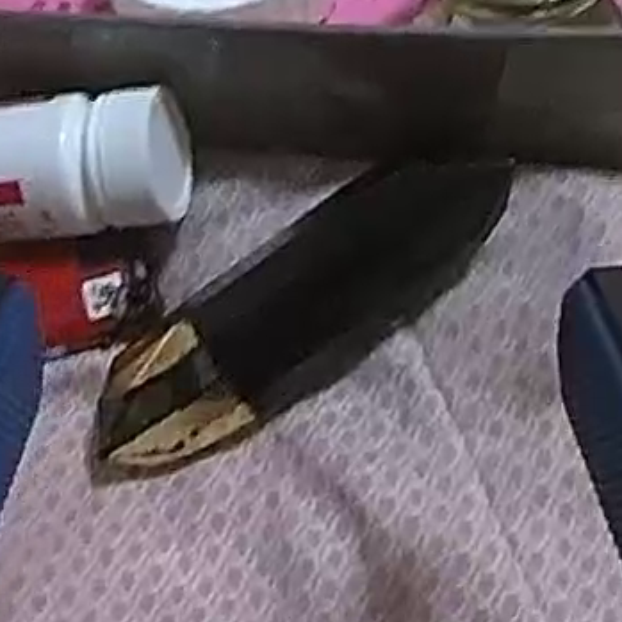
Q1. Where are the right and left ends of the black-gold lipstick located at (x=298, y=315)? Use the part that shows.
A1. (x=503, y=161) and (x=88, y=461)

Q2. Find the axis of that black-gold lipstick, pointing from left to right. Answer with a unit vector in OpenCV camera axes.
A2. x=0.81, y=-0.59, z=-0.02

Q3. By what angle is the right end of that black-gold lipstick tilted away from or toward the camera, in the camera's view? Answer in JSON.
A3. {"direction": "toward", "degrees": 2}

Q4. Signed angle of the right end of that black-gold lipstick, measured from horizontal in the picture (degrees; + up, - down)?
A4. 36

